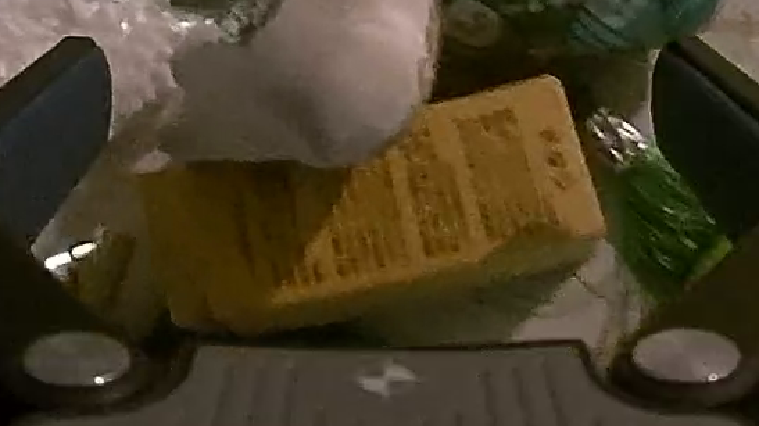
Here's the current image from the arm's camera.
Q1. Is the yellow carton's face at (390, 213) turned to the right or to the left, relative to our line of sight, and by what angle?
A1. 3 degrees to the left

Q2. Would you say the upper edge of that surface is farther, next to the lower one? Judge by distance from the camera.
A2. yep

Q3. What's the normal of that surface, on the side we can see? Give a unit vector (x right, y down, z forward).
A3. [-0.06, -0.18, -0.98]

